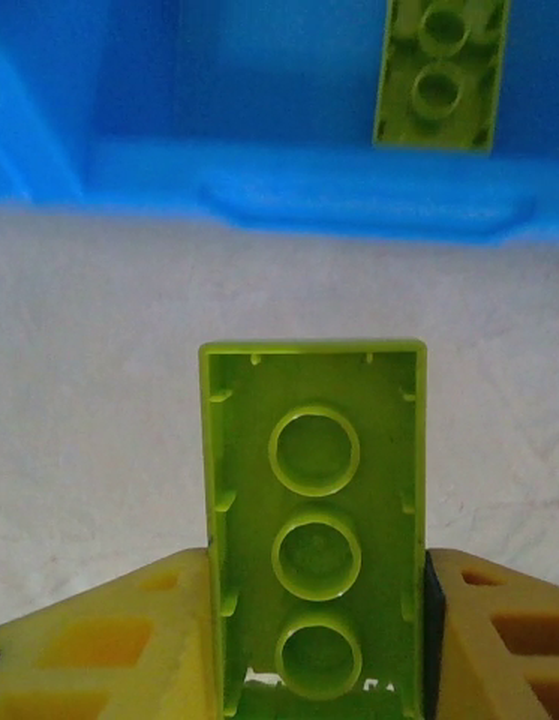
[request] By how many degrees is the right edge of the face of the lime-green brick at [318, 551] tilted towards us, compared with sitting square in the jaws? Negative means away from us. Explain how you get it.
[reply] Normal (right, down, forward): (-0.18, 0.08, -0.98)
Line between the fingertips: (1.00, -0.01, -0.07)
Result: 7
